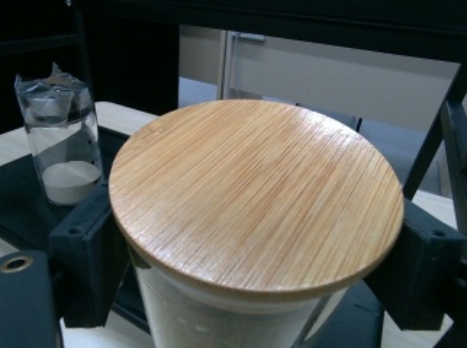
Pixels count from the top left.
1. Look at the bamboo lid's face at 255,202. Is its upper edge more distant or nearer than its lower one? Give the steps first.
Normal (right, down, forward): (0.06, -0.74, -0.67)
Result: more distant
